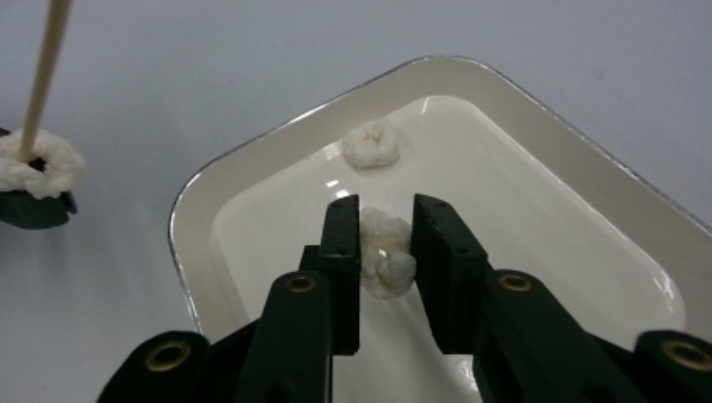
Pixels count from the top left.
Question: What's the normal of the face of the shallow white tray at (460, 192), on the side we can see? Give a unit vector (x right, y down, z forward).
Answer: [-0.13, -0.53, -0.84]

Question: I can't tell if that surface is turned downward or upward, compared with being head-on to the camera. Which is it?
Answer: up

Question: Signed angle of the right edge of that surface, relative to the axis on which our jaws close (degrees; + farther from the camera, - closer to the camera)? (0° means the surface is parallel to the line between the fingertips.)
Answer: -8

